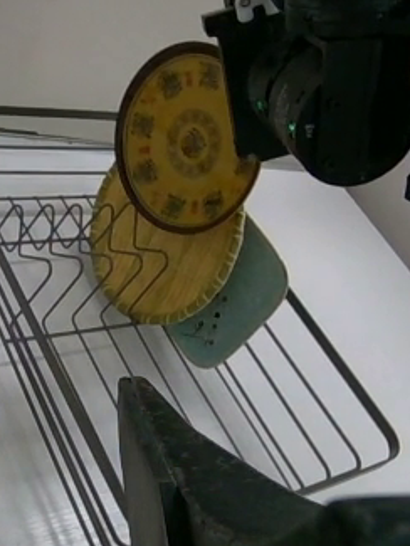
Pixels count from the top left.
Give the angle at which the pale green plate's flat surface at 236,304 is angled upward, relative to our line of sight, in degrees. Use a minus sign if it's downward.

-3

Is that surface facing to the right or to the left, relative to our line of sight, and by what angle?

Left by 38°.

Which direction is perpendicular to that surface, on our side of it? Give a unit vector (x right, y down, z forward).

[-0.65, 0.00, -0.76]

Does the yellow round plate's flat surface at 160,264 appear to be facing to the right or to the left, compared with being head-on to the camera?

Left.

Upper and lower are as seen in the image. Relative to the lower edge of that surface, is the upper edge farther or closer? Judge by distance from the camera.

Farther.

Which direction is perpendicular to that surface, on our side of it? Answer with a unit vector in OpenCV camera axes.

[-0.61, -0.12, -0.78]

